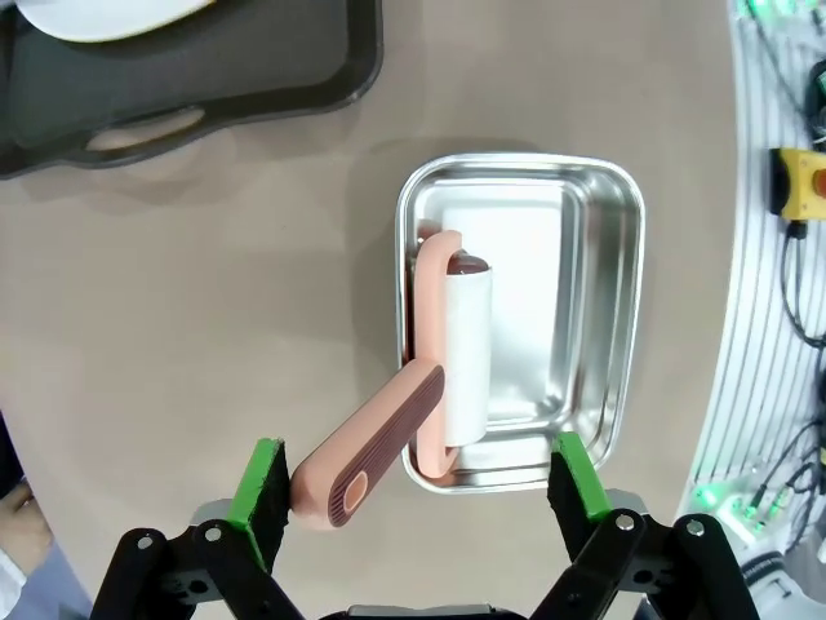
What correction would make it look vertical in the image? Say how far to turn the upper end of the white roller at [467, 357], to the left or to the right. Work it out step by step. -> Ends: upper [470, 268]; lower [462, 446]
Result: turn it left by 3°
